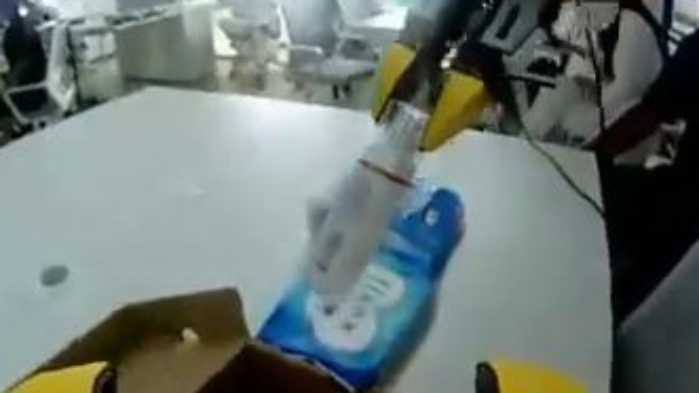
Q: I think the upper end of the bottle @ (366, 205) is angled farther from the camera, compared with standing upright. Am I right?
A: Yes
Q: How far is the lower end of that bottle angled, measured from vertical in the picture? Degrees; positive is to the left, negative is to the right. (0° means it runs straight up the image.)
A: 28
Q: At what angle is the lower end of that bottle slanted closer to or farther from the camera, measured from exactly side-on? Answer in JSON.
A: {"direction": "farther", "degrees": 16}
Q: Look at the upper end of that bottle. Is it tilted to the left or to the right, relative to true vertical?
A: Right
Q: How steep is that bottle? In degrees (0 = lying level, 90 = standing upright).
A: 61 deg
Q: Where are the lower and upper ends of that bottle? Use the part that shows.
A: (314, 299) and (416, 109)
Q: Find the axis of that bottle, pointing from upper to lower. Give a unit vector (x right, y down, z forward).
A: x=-0.45, y=0.85, z=0.26
